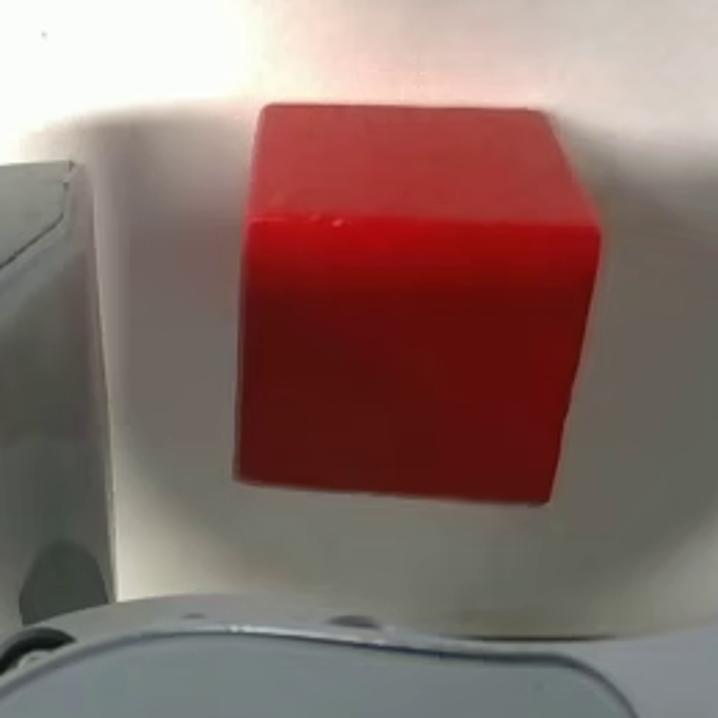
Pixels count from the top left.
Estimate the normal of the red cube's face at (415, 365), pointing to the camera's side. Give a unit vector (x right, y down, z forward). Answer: x=0.05, y=0.46, z=-0.89
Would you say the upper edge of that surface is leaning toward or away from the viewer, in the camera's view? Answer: Toward the viewer
